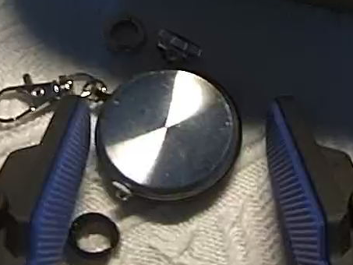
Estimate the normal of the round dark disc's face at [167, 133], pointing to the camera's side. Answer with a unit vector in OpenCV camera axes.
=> (-0.05, -0.33, -0.94)
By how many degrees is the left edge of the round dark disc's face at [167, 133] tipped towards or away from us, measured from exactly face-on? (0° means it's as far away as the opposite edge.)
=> 4° away from us
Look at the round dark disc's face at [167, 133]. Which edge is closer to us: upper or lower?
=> the lower edge
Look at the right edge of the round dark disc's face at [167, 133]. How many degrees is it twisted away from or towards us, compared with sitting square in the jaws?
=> 3° towards us
